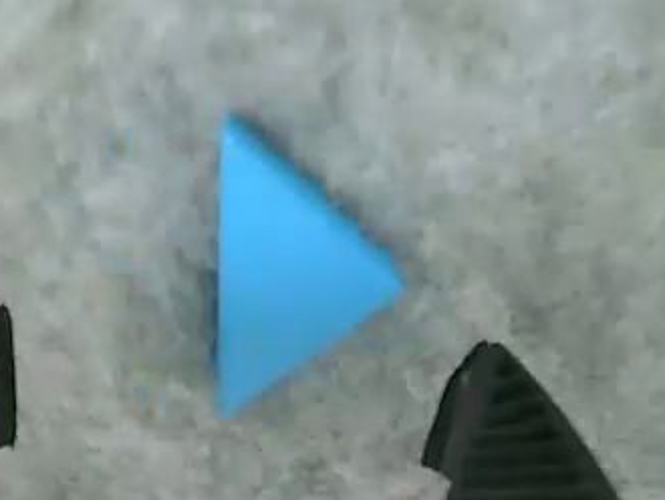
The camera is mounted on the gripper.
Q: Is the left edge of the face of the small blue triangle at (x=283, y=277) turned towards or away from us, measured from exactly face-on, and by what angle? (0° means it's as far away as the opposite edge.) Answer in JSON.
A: {"direction": "towards", "degrees": 3}
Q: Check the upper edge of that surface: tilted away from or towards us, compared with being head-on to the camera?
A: towards
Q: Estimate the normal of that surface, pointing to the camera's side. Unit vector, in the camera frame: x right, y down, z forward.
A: x=0.08, y=0.51, z=-0.85
